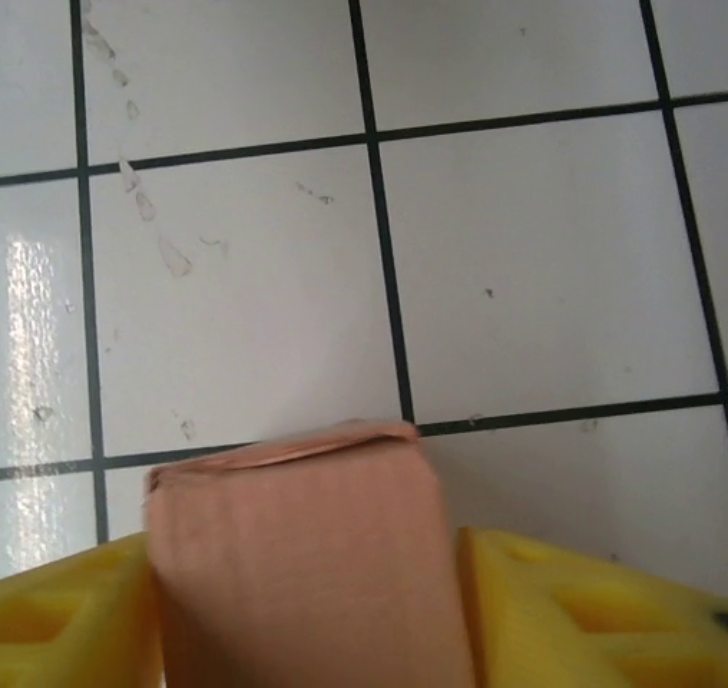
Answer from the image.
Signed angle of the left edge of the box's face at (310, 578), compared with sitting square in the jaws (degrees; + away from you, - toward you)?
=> 2
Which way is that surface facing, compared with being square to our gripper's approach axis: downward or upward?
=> upward
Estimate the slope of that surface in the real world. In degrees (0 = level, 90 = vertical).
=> 1 degree
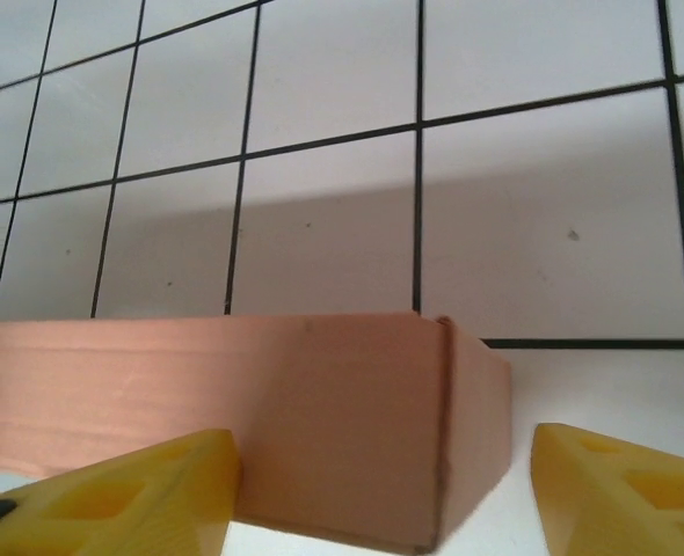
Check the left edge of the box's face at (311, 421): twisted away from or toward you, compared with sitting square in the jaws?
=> away from me
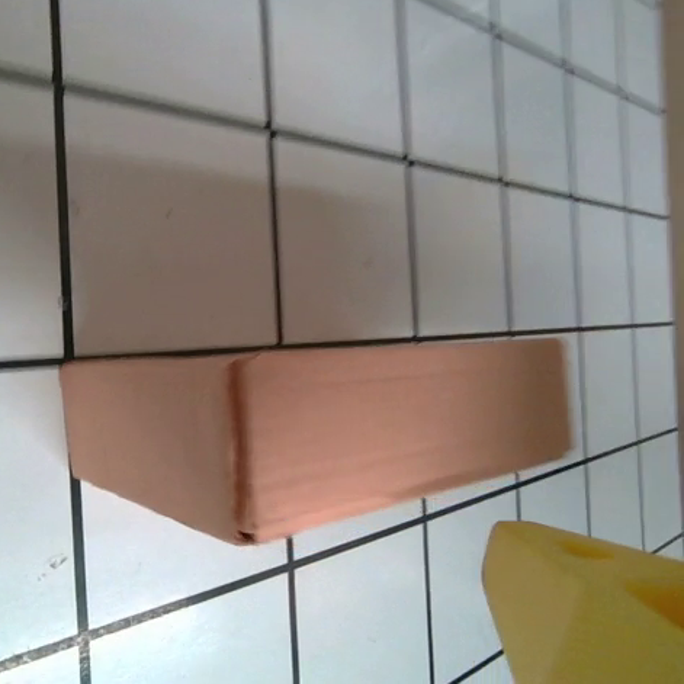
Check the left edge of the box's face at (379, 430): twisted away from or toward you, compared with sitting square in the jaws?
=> toward me
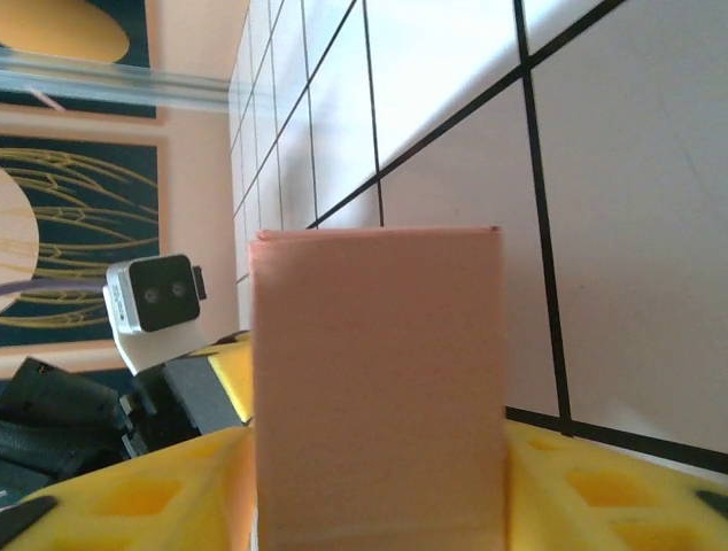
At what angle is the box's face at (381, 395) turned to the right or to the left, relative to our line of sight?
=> 4 degrees to the right
